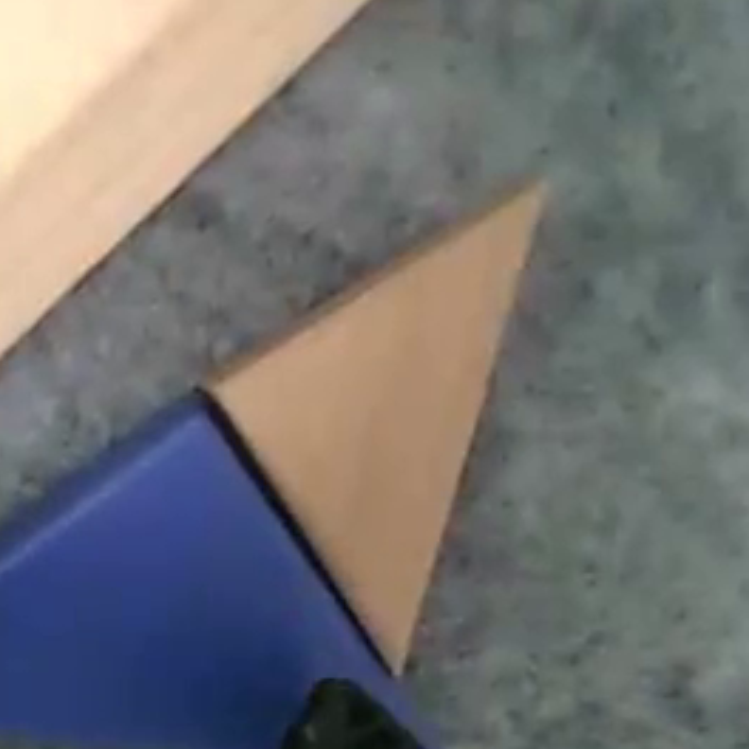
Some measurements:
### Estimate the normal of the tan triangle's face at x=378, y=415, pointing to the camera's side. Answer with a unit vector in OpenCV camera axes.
[0.37, 0.18, -0.91]

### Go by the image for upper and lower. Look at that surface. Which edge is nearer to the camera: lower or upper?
The upper edge.

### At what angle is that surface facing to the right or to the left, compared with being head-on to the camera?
22° to the right.

